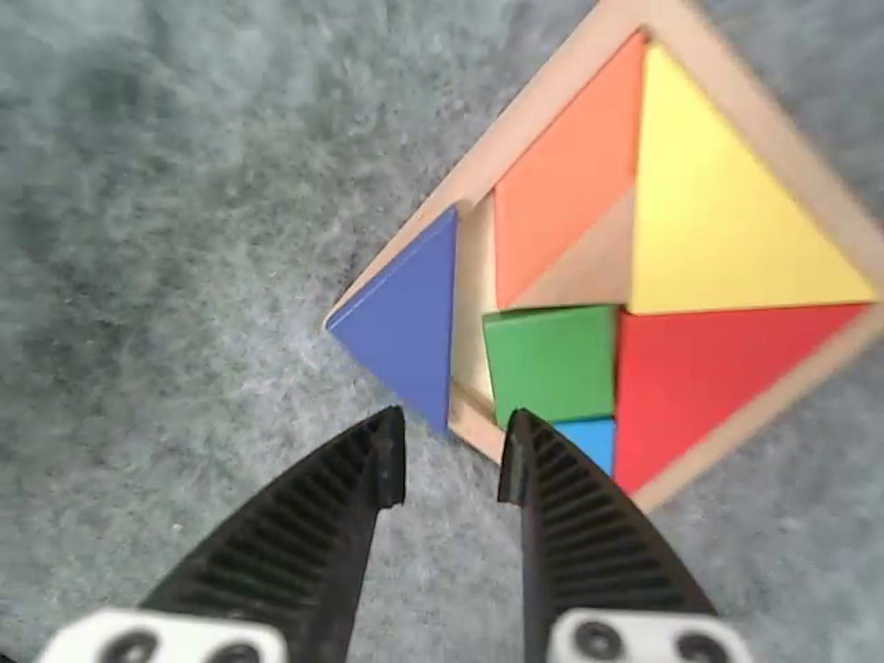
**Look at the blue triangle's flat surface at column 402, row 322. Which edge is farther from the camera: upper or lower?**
lower

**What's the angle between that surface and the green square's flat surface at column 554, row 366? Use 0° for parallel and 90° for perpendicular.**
2 degrees

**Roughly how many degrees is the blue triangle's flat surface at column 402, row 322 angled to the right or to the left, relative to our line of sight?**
6 degrees left

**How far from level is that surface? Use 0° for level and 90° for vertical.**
4 degrees

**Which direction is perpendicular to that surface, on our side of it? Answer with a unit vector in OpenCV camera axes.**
x=-0.03, y=0.46, z=-0.89

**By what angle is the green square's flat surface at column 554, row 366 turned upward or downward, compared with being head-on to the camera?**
28 degrees down

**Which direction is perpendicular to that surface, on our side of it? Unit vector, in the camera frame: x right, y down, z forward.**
x=-0.03, y=0.42, z=-0.91

